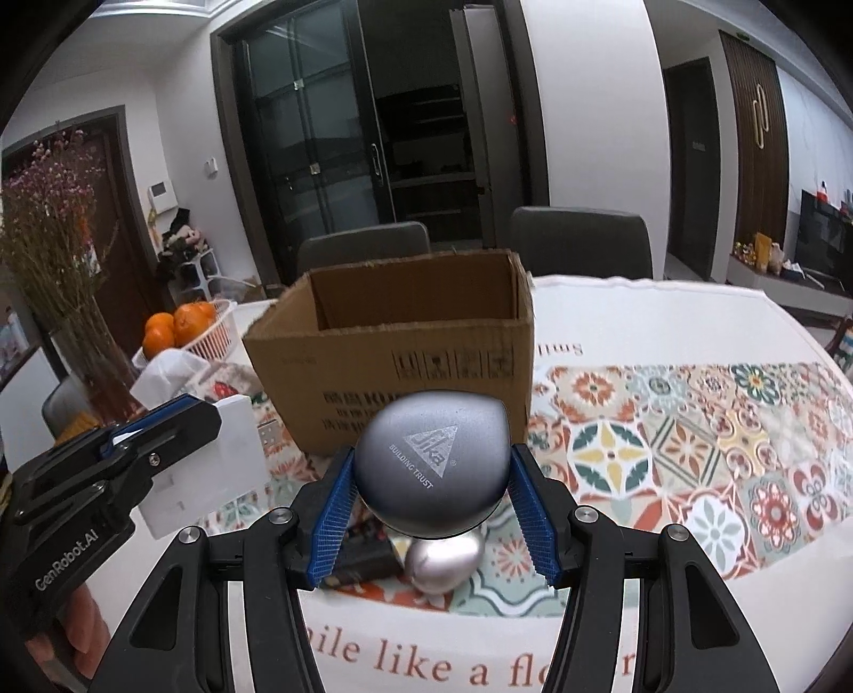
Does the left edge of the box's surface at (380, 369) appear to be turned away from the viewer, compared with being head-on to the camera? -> Yes.
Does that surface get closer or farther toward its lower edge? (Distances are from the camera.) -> Farther.
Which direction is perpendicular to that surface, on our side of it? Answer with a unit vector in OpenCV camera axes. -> [-0.16, 0.56, -0.82]
